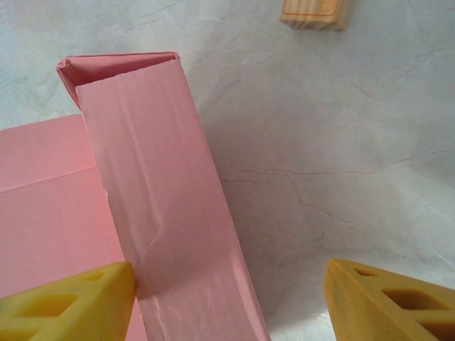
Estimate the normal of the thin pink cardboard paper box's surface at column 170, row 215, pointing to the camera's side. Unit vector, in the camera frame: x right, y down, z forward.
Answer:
[0.05, -0.15, -0.99]
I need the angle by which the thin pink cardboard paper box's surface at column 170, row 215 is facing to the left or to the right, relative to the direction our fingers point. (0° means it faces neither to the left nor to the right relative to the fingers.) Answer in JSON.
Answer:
{"direction": "right", "degrees": 4}
